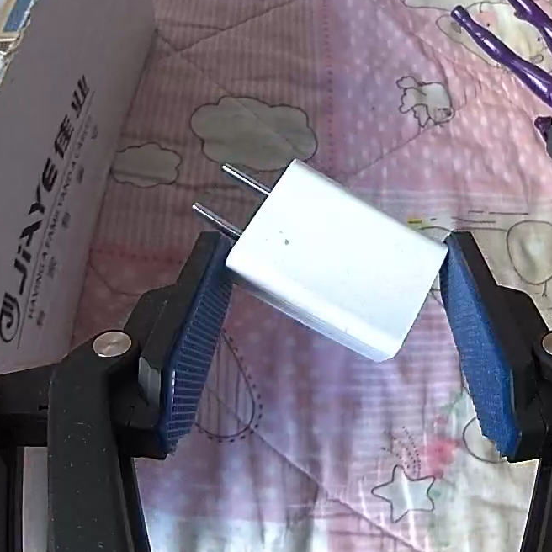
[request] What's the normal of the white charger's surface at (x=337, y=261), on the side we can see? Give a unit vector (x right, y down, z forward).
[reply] x=0.00, y=-0.18, z=-0.98
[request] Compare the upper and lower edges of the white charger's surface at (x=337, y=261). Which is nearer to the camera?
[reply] Lower.
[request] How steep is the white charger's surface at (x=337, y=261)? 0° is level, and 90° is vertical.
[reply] 7 degrees.
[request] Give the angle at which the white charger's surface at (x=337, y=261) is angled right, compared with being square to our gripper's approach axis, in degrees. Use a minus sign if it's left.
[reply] 7
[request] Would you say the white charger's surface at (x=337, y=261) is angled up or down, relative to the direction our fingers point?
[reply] Up.
